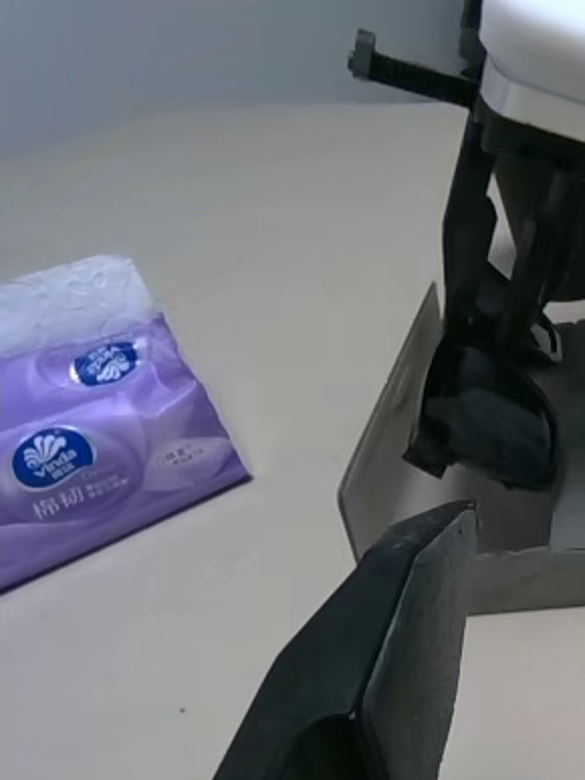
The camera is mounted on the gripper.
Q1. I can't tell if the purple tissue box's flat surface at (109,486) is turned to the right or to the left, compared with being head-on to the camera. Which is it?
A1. right

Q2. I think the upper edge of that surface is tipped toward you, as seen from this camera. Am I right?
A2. yep

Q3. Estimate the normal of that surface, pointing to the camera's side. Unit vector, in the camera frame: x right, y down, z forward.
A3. [0.27, 0.36, -0.89]

